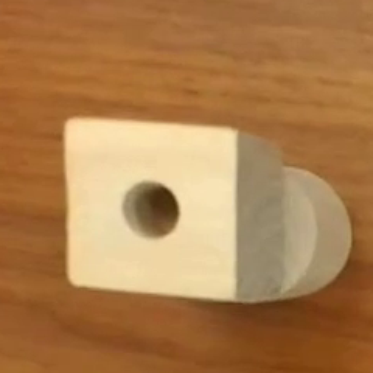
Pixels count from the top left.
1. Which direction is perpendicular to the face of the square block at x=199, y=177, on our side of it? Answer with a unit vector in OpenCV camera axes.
[-0.37, -0.03, -0.93]
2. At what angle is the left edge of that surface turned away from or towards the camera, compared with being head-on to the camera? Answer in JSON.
{"direction": "away", "degrees": 21}
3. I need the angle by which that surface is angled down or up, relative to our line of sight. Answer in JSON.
{"direction": "up", "degrees": 3}
